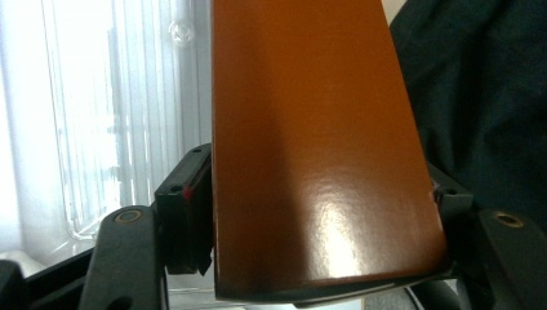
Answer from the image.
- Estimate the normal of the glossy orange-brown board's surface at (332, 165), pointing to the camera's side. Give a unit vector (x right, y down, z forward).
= (0.05, -0.27, -0.96)
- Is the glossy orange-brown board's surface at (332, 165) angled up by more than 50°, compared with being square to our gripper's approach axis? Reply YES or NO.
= NO
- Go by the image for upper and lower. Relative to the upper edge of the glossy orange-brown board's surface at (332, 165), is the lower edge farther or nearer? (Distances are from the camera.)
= nearer
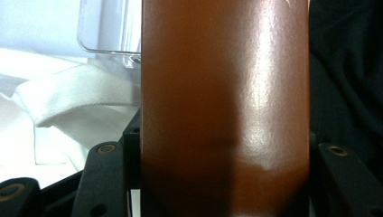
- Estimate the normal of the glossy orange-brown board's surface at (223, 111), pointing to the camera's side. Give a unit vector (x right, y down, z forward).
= (-0.06, 0.03, -1.00)
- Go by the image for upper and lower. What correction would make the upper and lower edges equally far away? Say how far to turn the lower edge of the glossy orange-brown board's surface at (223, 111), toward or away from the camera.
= turn it toward the camera by 3°
